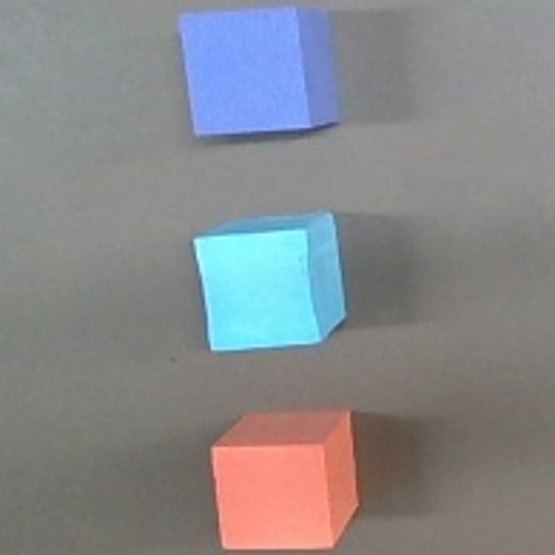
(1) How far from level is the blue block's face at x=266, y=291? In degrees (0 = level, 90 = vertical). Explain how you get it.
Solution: Normal (right, down, forward): [-0.32, 0.11, -0.94]
Up: [-0.30, 0.23, -0.93]
Result: 7°.
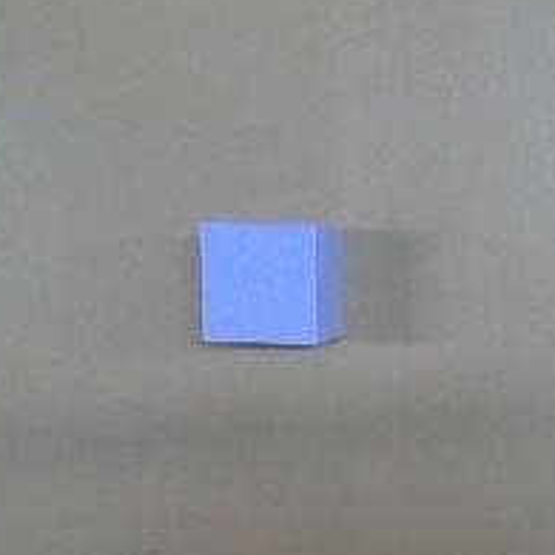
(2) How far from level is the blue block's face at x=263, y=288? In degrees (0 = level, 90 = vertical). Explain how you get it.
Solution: Normal (right, down, forward): [-0.30, 0.08, -0.95]
Up: [-0.27, 0.06, -0.96]
Result: 2°.
